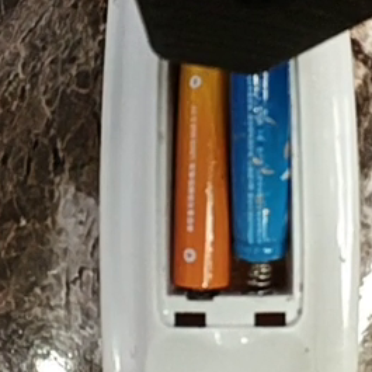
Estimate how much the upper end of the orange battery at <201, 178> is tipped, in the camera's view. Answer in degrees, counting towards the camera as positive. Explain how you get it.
Ends: upper <204, 65>; lower <199, 291>
Axis, lower to upper (right, down, forward): [0.02, -1.00, 0.09]
Result: -6

